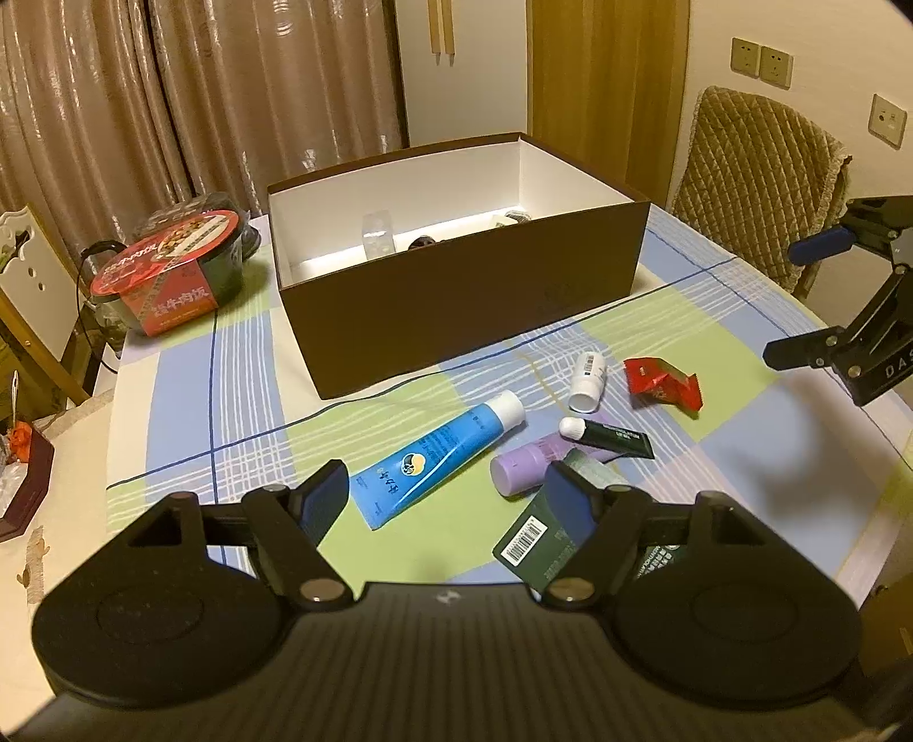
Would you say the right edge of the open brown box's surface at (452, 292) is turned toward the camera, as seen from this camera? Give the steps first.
Normal (right, down, forward): x=0.41, y=0.65, z=-0.64
Result: No
